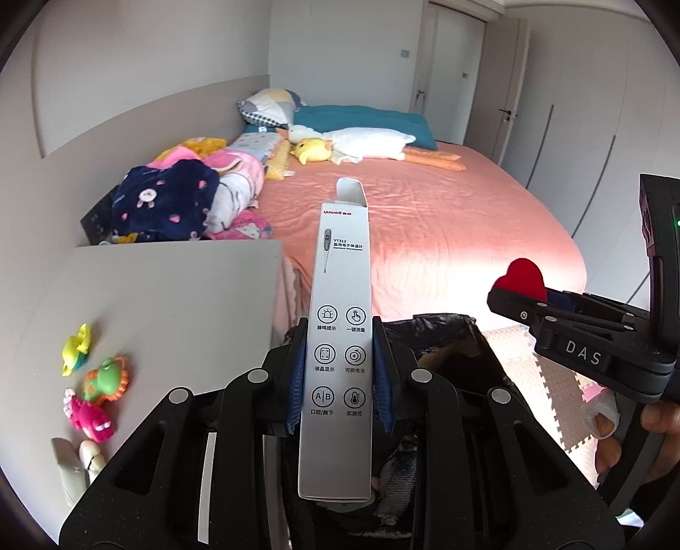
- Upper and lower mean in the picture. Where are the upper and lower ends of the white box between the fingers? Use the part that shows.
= [343, 178] and [335, 502]
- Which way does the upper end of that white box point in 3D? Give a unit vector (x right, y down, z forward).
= [0.02, -0.87, 0.49]
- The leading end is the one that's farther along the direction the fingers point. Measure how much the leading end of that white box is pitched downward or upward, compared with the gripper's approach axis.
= Upward by 44°
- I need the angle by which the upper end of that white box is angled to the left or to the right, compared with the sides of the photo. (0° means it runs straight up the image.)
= To the right by 1°
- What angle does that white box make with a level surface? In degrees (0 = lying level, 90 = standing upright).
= 15°
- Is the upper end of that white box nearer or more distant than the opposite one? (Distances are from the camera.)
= More distant
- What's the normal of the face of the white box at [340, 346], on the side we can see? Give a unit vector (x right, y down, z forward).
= [0.12, -0.48, -0.87]
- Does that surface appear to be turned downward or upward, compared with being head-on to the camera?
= Upward
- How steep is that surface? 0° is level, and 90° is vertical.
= 15°
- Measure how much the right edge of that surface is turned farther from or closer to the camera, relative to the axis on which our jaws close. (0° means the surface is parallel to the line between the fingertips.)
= Farther from the camera by 6°
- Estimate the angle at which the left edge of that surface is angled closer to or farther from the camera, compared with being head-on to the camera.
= Closer to the camera by 7°
